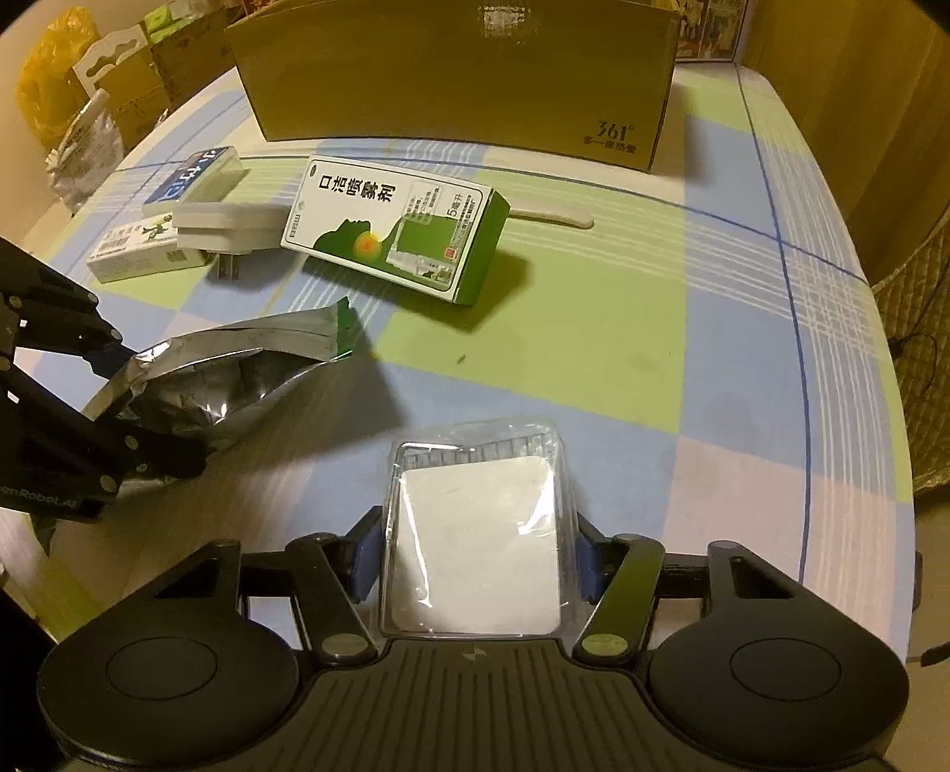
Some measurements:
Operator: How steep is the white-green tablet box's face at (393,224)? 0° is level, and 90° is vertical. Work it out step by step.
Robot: Normal (right, down, forward): x=-0.20, y=0.05, z=-0.98
Up: x=-0.05, y=-0.47, z=-0.88
Result: 32°
